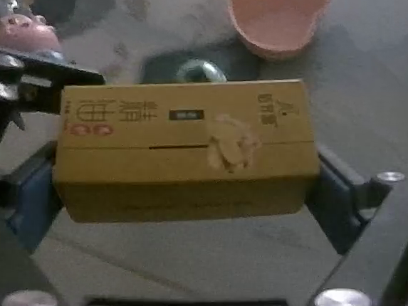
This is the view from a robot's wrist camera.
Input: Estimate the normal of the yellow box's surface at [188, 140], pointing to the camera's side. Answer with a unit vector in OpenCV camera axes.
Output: [0.04, -0.46, -0.88]
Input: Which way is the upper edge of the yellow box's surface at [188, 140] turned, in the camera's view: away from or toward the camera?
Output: away
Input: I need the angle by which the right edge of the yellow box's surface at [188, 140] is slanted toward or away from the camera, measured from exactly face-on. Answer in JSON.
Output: {"direction": "away", "degrees": 1}
